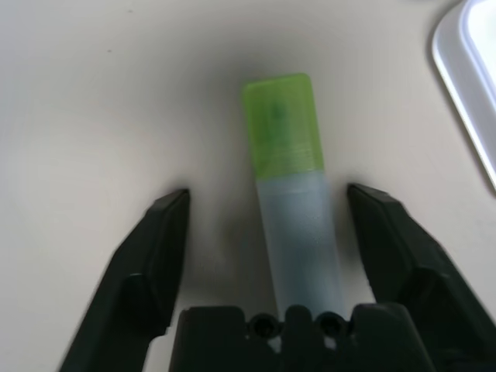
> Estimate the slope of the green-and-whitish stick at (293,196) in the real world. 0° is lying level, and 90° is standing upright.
0°
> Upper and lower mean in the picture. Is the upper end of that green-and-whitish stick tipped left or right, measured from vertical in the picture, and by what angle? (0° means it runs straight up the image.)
Left by 10°
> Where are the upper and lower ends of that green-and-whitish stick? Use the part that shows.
(272,78) and (315,319)
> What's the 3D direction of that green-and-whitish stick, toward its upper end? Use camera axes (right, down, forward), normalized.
(-0.18, -0.98, -0.05)
